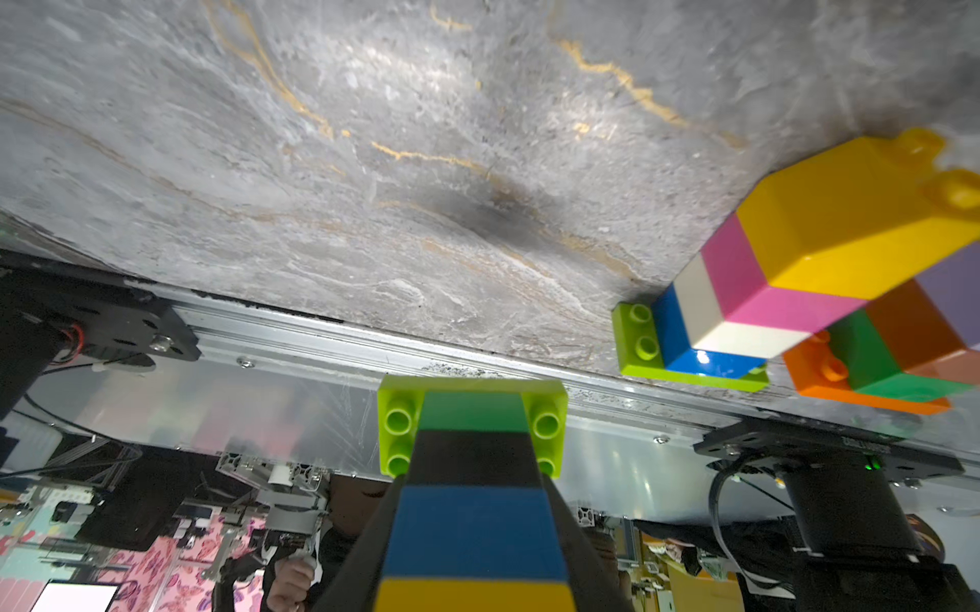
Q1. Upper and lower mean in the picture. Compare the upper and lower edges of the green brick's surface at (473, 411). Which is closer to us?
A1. Lower

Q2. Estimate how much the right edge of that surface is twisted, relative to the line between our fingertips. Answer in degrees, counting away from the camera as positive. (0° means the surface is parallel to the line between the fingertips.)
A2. 0

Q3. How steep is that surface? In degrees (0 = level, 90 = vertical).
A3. 56°

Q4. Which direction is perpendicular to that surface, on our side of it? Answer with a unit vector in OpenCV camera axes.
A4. x=0.02, y=-0.94, z=-0.35

